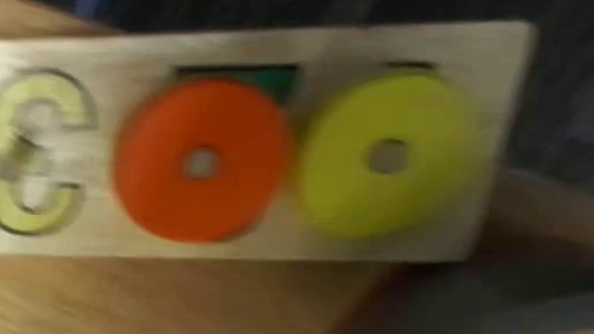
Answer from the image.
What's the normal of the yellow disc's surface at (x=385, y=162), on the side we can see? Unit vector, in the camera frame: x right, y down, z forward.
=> (0.24, 0.15, -0.96)
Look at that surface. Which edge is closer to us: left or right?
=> left
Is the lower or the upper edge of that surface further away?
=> lower
